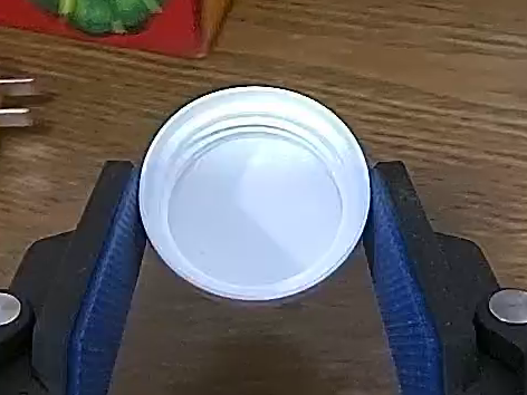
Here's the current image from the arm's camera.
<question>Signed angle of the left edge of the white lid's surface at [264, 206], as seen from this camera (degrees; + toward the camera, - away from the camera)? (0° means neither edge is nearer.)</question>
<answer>0</answer>
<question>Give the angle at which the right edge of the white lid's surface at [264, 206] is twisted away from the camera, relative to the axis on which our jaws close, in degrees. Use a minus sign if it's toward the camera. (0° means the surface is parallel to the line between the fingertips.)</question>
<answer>-1</answer>
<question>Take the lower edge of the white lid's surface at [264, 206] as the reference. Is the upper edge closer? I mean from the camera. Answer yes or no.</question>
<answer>no</answer>
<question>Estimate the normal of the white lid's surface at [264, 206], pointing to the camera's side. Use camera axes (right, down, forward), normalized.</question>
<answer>[-0.01, -0.39, -0.92]</answer>
